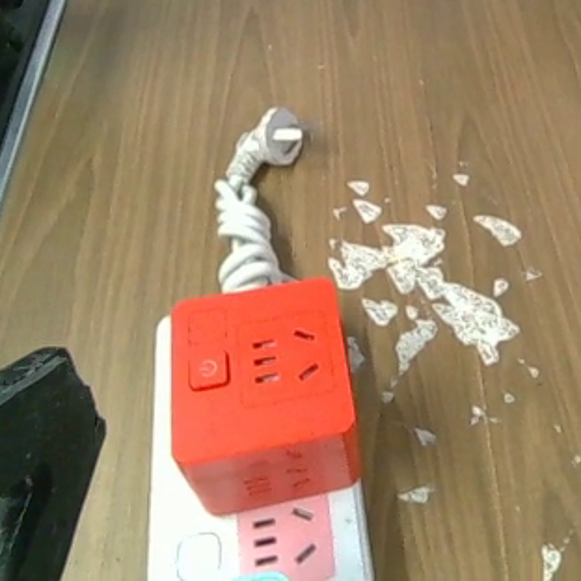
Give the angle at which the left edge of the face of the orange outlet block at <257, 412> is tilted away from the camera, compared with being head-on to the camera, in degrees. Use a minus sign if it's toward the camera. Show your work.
Normal (right, down, forward): [-0.10, -0.48, -0.87]
Result: 8
